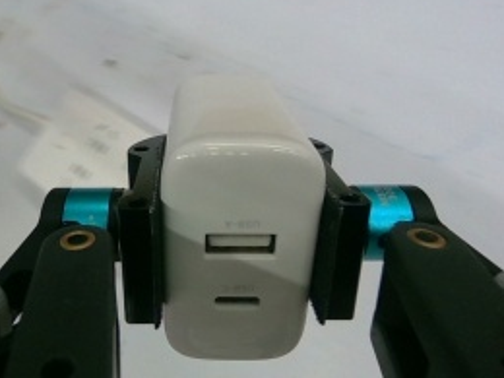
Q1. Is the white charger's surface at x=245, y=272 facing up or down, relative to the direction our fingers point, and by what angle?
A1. 2° down

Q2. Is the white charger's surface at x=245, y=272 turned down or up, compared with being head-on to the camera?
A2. Down

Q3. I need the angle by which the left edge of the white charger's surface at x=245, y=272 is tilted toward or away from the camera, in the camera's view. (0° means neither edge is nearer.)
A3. 9° toward

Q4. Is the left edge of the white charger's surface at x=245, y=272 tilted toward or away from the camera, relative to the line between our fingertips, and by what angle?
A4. 1° away

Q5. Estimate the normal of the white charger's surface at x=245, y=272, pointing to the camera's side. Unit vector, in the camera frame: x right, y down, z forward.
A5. (0.14, 0.43, -0.89)

